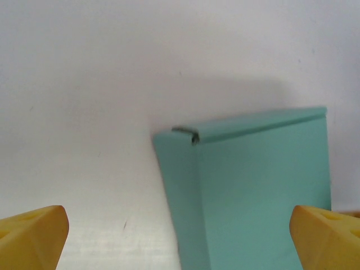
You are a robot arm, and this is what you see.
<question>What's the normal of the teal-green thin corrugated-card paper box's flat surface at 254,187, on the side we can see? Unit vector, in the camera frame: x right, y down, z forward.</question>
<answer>x=0.39, y=0.09, z=-0.91</answer>
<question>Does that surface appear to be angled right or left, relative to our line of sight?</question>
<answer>Right.</answer>
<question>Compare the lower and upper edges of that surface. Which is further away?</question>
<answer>Lower.</answer>
